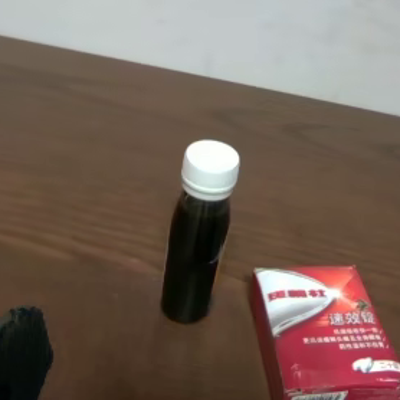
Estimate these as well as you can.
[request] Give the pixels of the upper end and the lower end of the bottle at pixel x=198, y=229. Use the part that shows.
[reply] x=217, y=141 and x=179, y=322
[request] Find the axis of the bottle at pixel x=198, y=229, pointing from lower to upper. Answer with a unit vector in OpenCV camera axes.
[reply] (0.16, -0.78, -0.60)
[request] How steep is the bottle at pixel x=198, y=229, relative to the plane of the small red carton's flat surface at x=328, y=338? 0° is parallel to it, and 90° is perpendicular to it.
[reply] 84°
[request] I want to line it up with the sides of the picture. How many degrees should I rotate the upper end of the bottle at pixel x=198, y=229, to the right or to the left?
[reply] Turn it left by 12°
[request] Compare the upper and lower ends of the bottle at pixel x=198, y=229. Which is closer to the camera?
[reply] Upper
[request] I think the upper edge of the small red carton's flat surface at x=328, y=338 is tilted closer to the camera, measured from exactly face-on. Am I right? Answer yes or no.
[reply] No
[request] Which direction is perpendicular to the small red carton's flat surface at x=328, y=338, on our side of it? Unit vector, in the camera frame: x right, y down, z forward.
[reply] (0.06, -0.76, -0.65)
